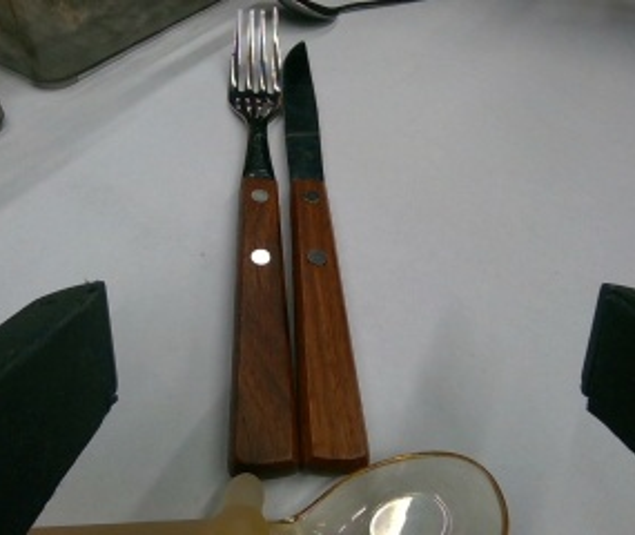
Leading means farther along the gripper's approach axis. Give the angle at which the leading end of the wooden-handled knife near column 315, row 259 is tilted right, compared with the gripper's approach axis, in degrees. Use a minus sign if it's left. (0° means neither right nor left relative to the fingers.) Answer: -4
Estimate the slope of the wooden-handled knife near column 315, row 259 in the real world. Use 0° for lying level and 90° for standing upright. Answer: 3°
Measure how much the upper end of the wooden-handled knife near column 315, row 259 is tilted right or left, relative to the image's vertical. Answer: 6° left
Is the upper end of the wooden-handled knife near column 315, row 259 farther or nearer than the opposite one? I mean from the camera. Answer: farther
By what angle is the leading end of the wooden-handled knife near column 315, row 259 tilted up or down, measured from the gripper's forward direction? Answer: 32° up
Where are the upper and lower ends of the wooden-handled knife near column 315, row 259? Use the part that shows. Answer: column 293, row 44 and column 336, row 472
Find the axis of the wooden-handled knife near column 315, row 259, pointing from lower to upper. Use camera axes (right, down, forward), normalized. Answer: [-0.08, -0.75, 0.65]
